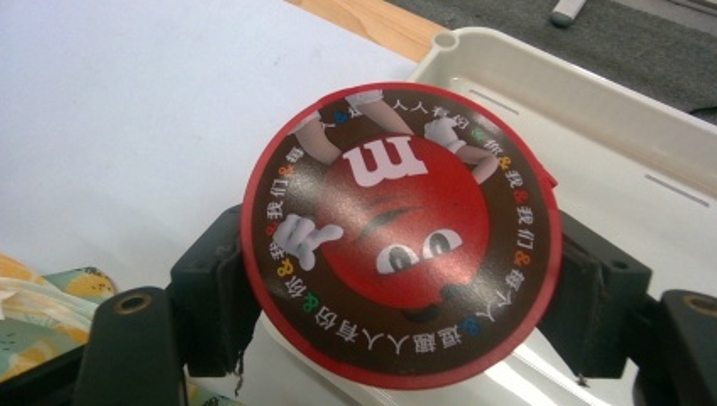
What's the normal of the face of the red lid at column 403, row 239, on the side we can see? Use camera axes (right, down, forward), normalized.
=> [-0.01, -0.31, -0.95]
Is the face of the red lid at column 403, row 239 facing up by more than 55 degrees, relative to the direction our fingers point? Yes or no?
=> no
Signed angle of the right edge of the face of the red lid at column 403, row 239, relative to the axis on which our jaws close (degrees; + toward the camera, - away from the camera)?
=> 1
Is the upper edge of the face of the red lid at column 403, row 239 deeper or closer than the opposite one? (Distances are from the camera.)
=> deeper
